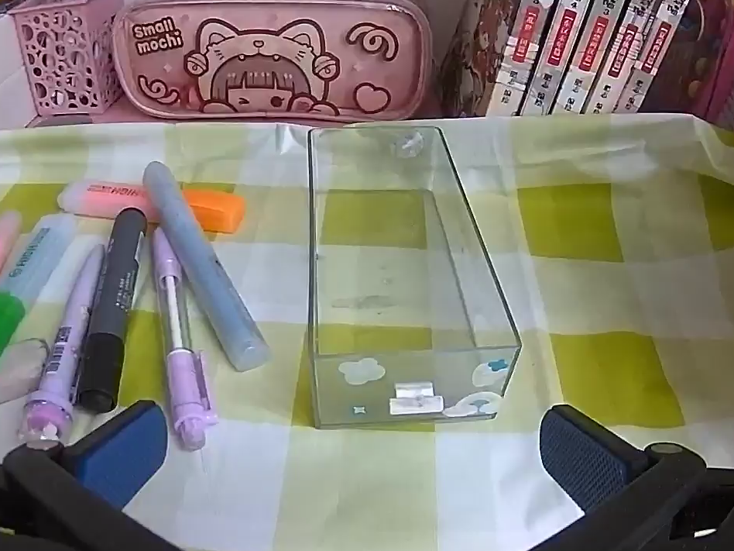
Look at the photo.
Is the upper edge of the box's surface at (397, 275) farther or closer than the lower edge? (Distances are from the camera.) Farther
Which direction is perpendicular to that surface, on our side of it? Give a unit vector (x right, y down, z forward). x=0.02, y=-0.74, z=-0.67
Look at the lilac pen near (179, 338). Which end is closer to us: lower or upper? The lower end
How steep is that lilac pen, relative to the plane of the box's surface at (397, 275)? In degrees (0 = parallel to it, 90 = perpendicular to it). 0°
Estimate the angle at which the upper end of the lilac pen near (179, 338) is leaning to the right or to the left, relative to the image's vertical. To the left by 10°
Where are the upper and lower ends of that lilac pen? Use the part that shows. (161, 227) and (201, 448)
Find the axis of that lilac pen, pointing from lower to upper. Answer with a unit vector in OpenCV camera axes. x=-0.35, y=-0.64, z=0.69
